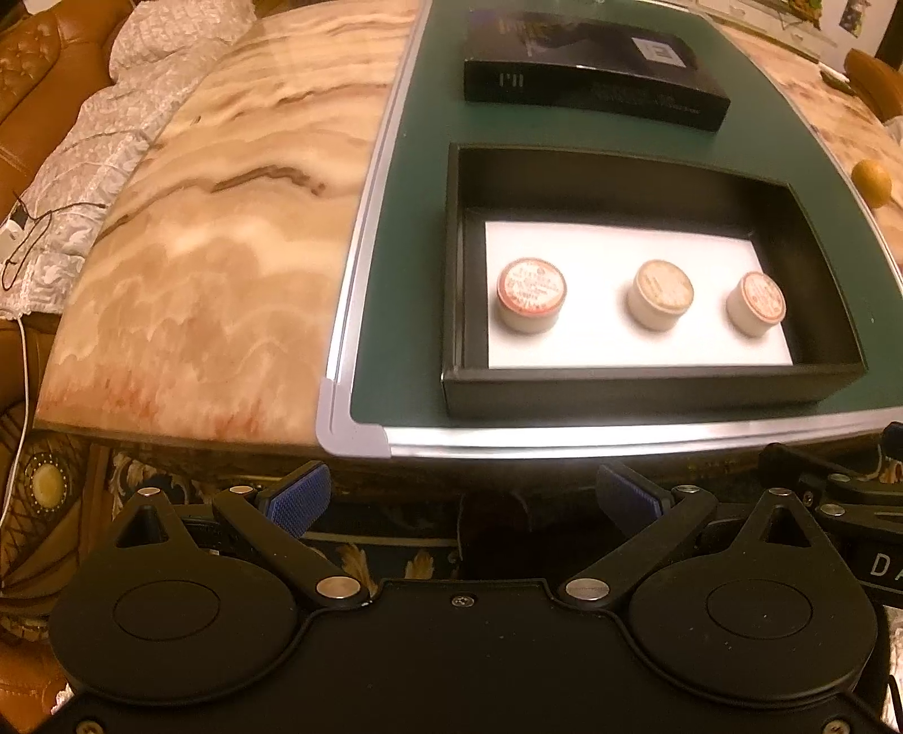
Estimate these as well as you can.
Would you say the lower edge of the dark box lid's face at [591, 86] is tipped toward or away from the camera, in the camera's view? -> away
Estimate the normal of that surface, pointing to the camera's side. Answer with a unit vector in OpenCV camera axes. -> (-0.05, 0.89, -0.45)
